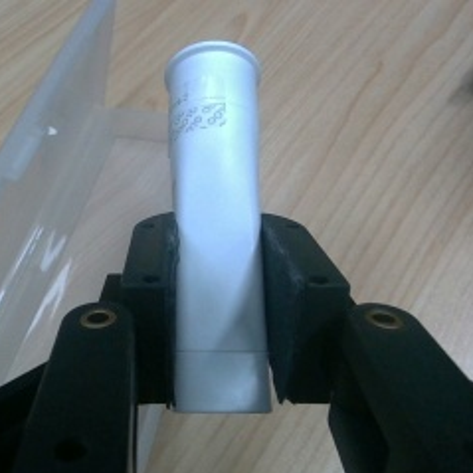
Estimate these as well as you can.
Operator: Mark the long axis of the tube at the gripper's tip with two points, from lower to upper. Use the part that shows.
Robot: (x=227, y=413) and (x=206, y=42)
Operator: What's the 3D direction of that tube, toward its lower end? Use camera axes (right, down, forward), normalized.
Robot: [0.06, 0.97, -0.24]
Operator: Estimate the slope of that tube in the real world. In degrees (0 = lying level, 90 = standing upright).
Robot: 16 degrees
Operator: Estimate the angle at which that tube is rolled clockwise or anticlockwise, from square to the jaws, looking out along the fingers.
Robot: anticlockwise by 2 degrees
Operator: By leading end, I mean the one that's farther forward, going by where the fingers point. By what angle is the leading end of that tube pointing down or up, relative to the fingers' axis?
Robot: up by 58 degrees
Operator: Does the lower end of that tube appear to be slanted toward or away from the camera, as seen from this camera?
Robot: toward
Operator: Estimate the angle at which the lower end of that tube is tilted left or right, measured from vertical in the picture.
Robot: right by 3 degrees
